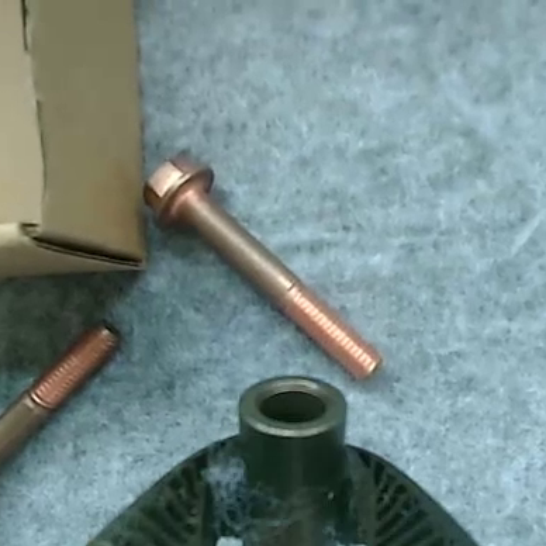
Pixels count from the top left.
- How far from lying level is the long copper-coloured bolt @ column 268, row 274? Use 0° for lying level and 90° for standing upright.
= 5 deg
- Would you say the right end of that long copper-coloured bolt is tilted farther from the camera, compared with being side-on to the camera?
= no
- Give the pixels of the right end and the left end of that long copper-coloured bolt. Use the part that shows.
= column 374, row 371 and column 156, row 170
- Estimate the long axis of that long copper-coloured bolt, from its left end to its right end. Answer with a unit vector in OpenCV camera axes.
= x=0.73, y=0.67, z=-0.16
